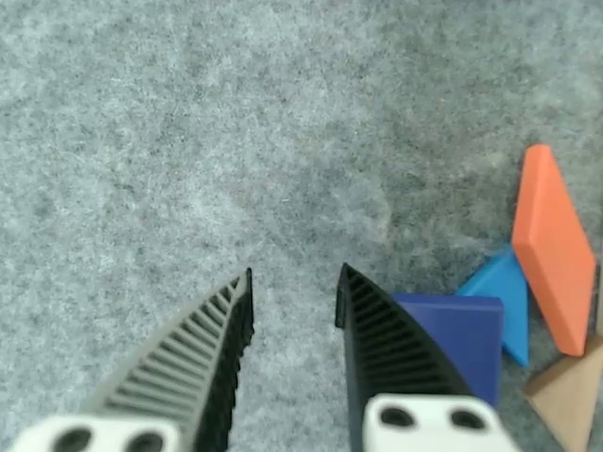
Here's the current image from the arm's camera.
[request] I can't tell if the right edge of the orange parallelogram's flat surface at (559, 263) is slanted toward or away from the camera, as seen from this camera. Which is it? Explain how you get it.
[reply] Normal (right, down, forward): x=0.47, y=0.04, z=-0.88
Result: Away.
